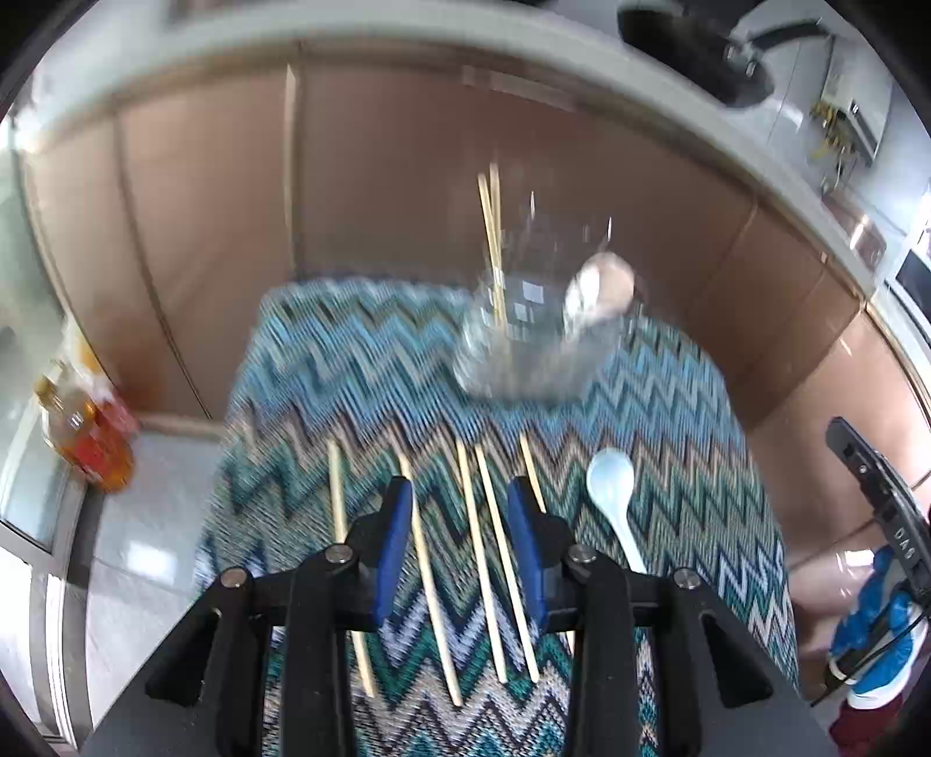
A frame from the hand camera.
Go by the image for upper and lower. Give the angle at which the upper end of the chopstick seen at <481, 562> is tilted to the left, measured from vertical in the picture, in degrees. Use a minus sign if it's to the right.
10
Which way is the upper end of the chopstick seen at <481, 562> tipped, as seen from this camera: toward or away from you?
away from me
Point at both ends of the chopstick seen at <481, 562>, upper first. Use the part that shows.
<459, 438> and <503, 683>
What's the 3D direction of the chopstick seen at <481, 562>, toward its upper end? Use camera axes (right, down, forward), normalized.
[-0.16, -0.77, 0.62]
